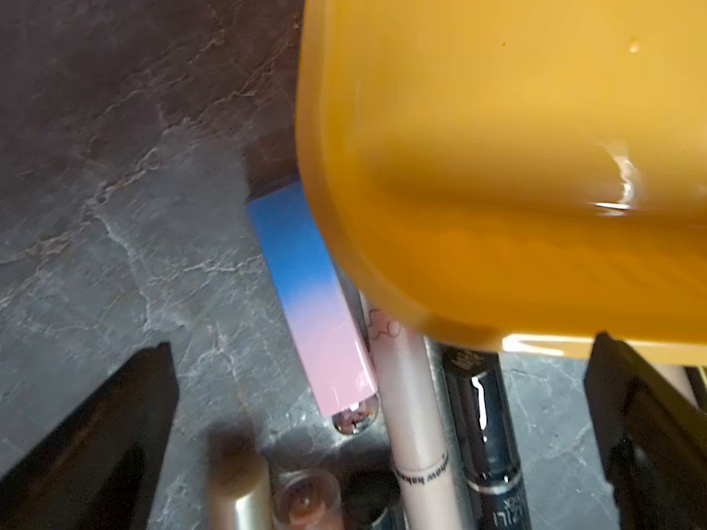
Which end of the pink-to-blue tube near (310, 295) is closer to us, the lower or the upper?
the upper end

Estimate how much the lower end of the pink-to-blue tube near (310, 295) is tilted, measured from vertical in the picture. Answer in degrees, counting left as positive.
-20

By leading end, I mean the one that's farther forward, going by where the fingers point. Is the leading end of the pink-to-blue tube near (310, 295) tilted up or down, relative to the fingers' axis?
up

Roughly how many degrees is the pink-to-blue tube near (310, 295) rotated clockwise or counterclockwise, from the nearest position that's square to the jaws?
21 deg counterclockwise

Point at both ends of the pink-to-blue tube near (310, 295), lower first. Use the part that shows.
(353, 412) and (271, 190)

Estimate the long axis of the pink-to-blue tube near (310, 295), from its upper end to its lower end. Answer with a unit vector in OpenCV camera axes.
x=0.36, y=0.87, z=0.35

